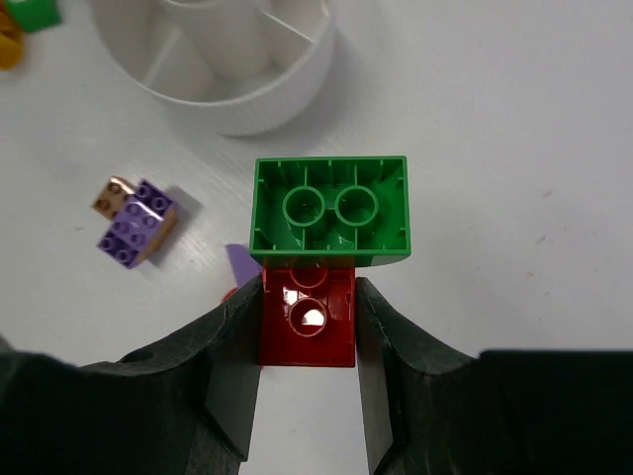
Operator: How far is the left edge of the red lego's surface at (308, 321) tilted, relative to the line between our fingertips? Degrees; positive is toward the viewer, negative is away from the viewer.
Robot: -4
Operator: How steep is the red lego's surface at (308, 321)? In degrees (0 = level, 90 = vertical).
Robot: 19°
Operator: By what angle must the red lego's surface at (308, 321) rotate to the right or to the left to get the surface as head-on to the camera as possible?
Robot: turn it to the right by 7°
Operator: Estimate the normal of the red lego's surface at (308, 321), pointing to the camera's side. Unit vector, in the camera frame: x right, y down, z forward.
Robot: [-0.09, -0.34, -0.94]
